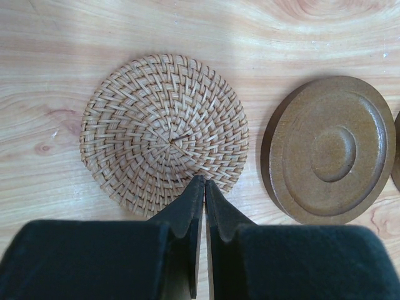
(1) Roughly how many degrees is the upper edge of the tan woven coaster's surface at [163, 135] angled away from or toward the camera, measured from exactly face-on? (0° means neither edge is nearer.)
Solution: 3 deg toward.
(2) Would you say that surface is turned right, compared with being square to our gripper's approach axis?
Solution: Yes.
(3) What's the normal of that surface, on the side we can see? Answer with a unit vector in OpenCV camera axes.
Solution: [0.25, 0.12, -0.96]
